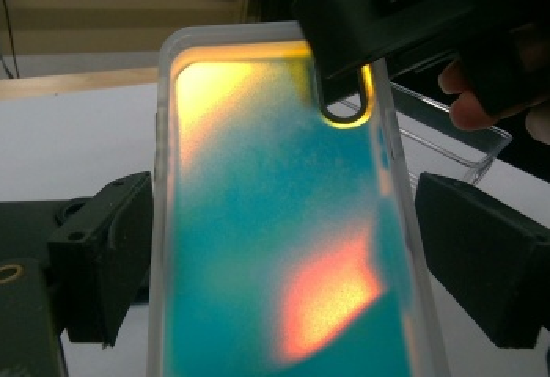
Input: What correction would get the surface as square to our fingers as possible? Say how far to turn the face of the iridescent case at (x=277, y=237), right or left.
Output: Turn it 2° right.
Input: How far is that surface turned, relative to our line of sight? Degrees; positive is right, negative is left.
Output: 3
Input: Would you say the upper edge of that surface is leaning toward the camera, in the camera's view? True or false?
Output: False.
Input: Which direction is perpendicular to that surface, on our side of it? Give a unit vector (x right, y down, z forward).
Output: x=0.04, y=-0.34, z=-0.94
